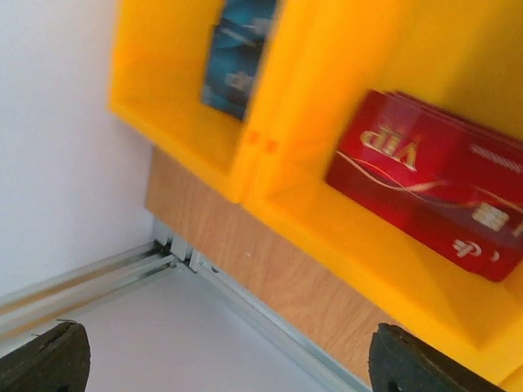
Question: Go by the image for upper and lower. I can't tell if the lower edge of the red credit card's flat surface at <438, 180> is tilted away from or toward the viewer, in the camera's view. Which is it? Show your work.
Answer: Normal (right, down, forward): [-0.58, 0.19, -0.79]
Result: Away.

